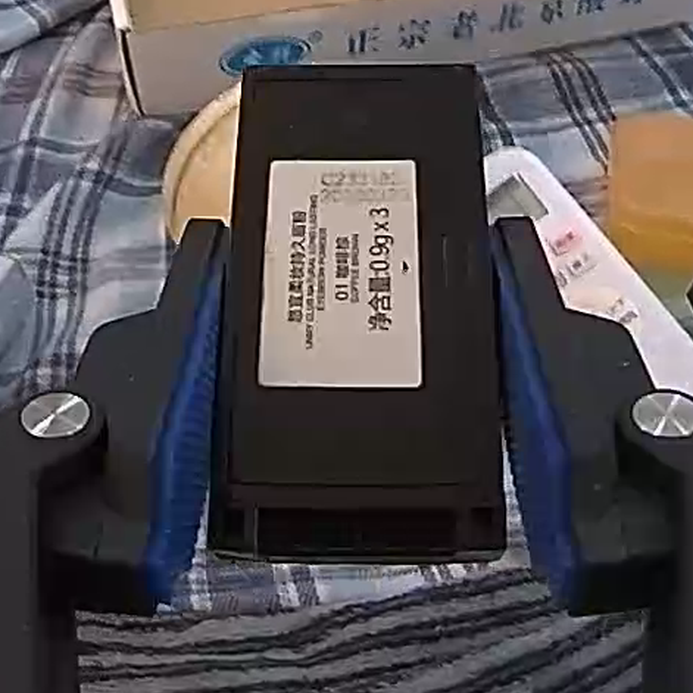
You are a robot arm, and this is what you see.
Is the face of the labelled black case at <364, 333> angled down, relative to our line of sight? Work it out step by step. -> Normal (right, down, forward): [-0.06, -0.35, -0.94]
Result: No.
